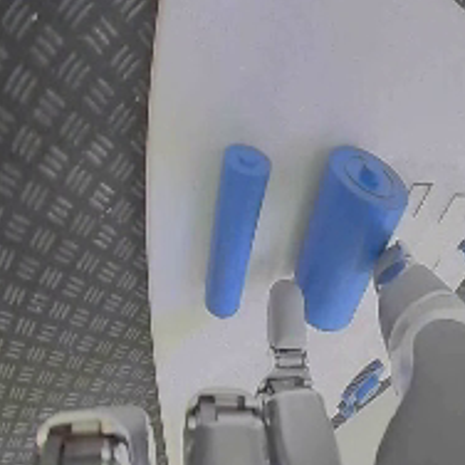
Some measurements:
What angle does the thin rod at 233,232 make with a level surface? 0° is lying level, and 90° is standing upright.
4°
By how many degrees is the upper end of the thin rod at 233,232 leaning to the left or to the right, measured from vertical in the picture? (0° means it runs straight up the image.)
11° right
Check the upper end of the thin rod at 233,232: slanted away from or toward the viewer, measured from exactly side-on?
toward
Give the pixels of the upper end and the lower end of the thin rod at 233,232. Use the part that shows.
251,147 and 219,317
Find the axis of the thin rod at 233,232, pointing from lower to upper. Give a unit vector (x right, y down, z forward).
x=0.19, y=-0.82, z=-0.53
